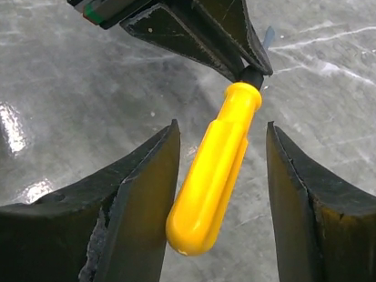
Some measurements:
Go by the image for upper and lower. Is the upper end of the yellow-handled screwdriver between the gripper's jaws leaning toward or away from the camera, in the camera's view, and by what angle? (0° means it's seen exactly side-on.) 38° away from the camera
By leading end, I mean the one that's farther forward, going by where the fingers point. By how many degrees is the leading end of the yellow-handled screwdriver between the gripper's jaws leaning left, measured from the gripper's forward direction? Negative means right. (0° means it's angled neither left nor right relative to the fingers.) -15
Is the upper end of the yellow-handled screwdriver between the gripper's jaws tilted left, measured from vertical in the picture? No
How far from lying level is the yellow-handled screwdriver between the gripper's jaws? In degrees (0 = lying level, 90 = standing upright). 22°
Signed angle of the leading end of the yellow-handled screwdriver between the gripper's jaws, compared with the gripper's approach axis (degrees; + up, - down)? -8
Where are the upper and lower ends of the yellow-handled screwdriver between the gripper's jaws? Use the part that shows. column 254, row 67 and column 183, row 254
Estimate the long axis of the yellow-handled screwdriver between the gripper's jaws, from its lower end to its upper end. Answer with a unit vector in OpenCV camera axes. x=0.35, y=-0.73, z=0.58
